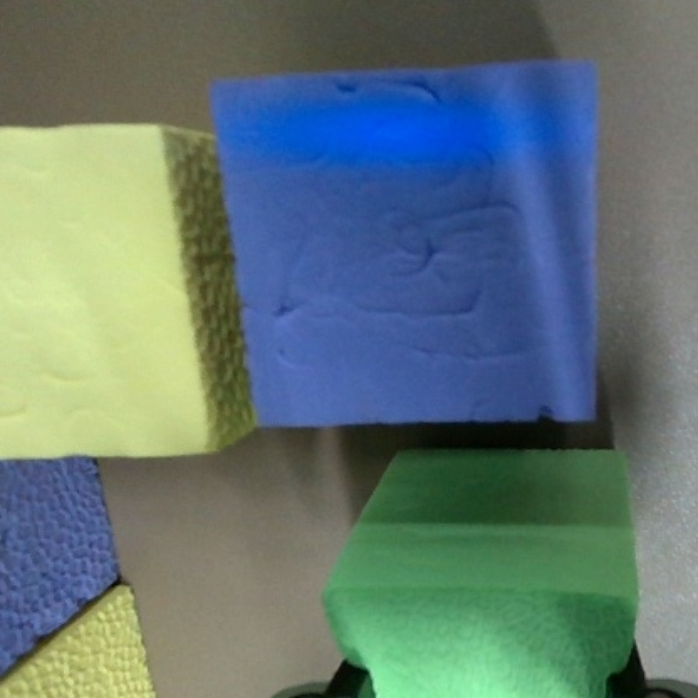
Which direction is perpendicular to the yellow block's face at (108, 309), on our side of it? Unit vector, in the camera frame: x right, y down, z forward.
x=-0.31, y=0.19, z=-0.93
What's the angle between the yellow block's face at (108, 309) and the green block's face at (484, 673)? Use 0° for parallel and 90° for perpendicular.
4 deg
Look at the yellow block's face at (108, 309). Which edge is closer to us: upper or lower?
Upper
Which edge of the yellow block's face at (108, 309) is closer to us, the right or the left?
Right
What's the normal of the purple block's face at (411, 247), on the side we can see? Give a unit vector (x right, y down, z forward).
x=-0.32, y=0.20, z=-0.93
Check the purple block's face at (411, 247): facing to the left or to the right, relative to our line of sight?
Left
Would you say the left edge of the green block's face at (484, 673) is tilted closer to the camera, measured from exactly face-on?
No
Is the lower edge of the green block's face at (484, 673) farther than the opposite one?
Yes
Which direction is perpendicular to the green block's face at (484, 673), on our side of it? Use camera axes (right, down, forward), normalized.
x=-0.32, y=0.27, z=-0.91
